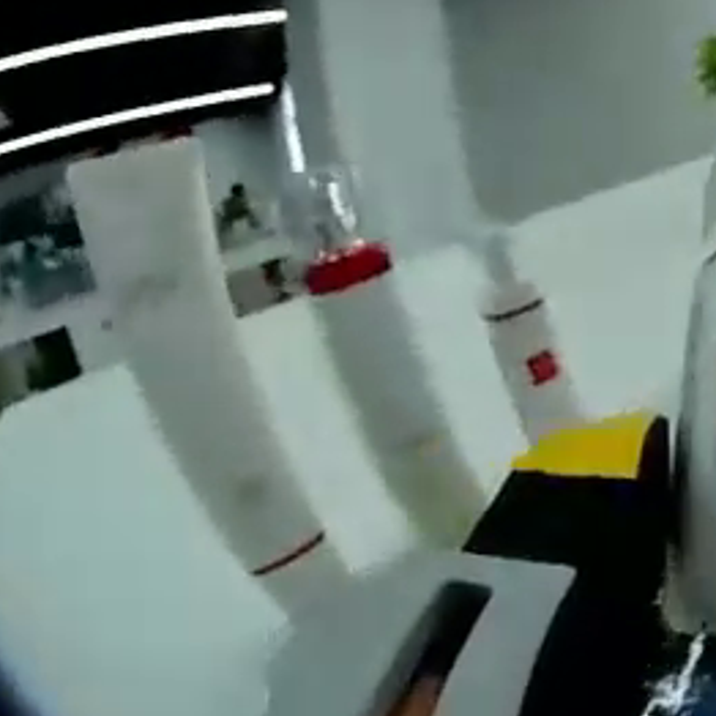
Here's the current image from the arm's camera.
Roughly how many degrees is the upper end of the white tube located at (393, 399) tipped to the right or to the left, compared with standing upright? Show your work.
Ends: upper (338, 250); lower (467, 540)
Axis, lower to upper (right, down, forward): (-0.35, -0.91, -0.20)
Up: (-0.32, -0.91, -0.27)
Result: 1° left
